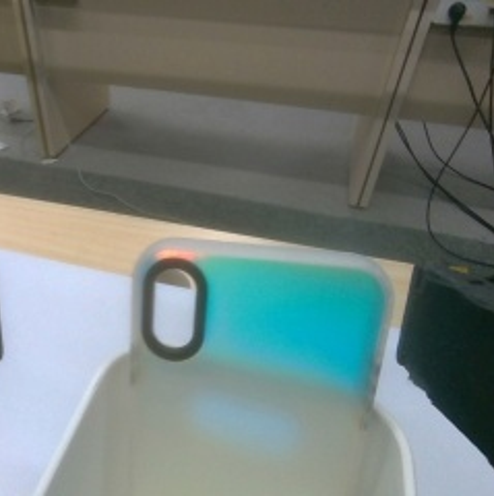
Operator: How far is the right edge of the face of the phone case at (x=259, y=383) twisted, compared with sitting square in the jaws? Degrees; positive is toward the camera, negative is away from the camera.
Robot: 7
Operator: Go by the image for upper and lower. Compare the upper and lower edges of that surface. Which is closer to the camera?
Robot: upper
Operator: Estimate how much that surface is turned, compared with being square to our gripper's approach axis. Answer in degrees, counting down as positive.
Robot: 5
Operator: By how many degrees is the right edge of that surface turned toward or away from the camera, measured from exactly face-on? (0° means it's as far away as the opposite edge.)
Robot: 6 degrees away
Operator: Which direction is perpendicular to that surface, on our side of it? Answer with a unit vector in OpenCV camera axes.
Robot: [0.07, 0.39, -0.92]
